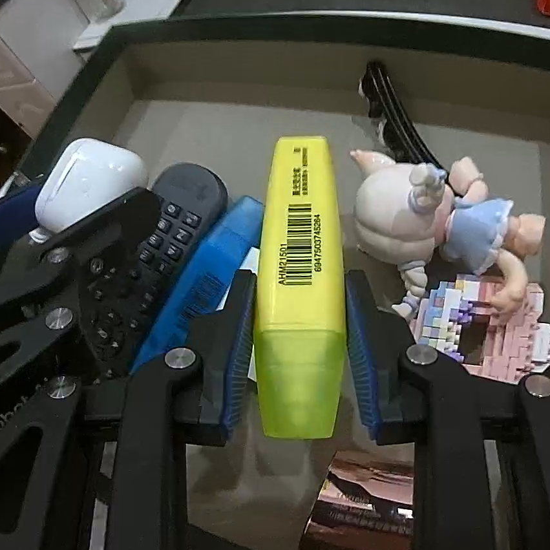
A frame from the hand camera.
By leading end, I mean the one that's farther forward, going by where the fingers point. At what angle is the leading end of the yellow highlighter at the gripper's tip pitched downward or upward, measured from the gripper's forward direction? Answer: 39° up.
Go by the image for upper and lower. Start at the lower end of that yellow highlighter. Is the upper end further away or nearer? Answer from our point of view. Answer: Further away.
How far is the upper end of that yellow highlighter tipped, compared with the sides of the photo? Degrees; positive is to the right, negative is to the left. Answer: 0
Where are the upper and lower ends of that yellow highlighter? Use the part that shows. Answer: <301, 136> and <299, 438>
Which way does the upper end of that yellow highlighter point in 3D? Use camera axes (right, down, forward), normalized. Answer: x=0.04, y=-0.92, z=0.39
